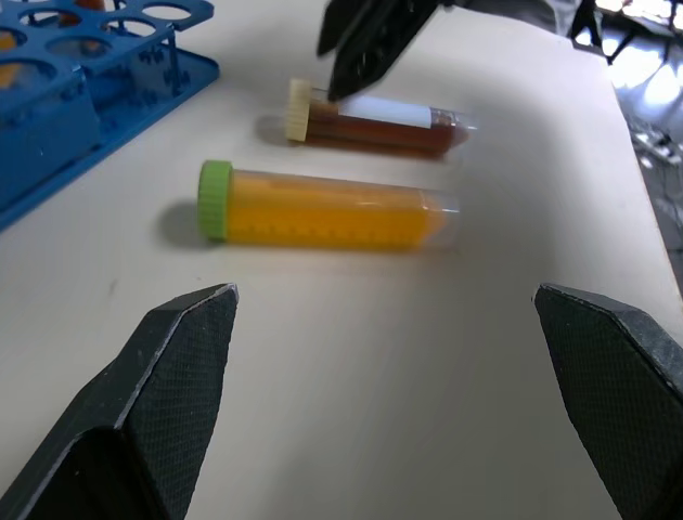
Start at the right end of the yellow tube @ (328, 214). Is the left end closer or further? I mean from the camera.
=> Closer.
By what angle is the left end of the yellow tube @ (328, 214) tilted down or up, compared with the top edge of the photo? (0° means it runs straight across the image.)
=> 4° up.
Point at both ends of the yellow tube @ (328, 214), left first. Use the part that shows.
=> (198, 206) and (456, 222)
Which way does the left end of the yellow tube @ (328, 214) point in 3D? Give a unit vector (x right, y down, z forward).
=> [-0.98, -0.04, -0.19]
